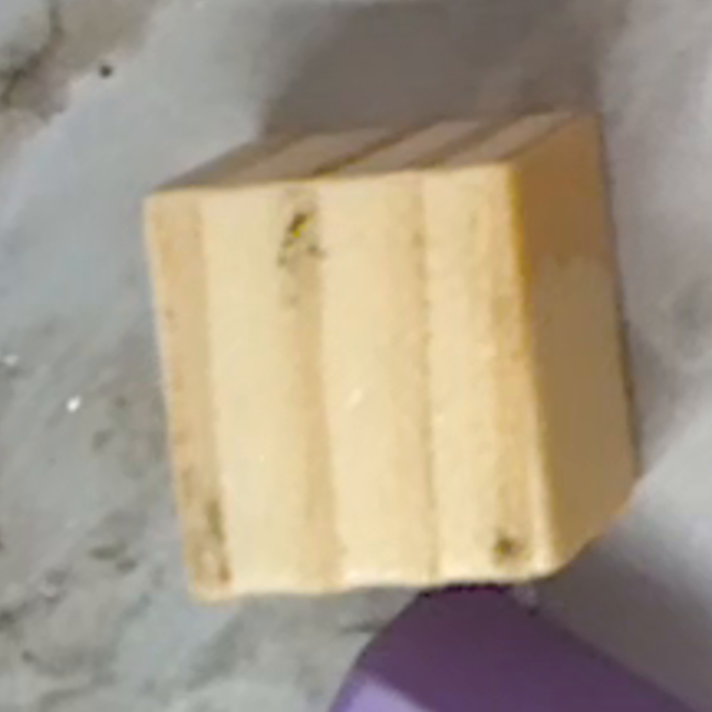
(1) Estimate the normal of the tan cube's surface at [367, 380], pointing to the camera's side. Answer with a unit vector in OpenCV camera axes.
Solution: [-0.48, 0.34, -0.81]
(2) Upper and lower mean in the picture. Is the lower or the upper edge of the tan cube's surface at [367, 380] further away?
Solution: The lower edge
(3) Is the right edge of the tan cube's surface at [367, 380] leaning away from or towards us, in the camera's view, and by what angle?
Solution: Towards us by 31 degrees
